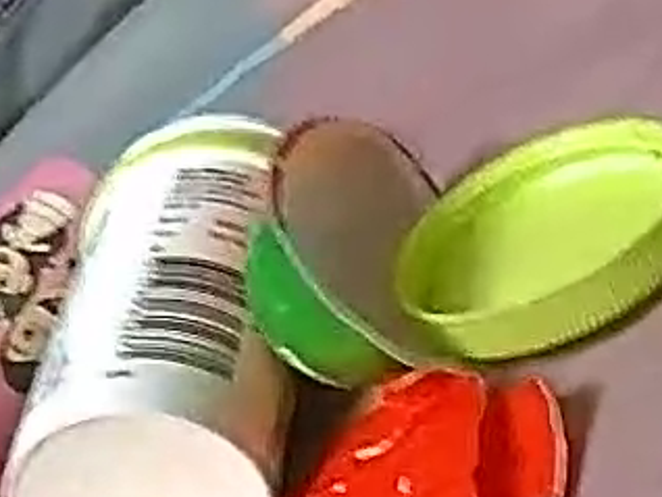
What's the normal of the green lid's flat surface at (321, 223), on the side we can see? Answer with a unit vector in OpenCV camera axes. [0.69, -0.56, -0.46]
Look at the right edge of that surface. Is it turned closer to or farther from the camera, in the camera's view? farther from the camera
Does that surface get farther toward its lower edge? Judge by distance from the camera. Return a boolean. false
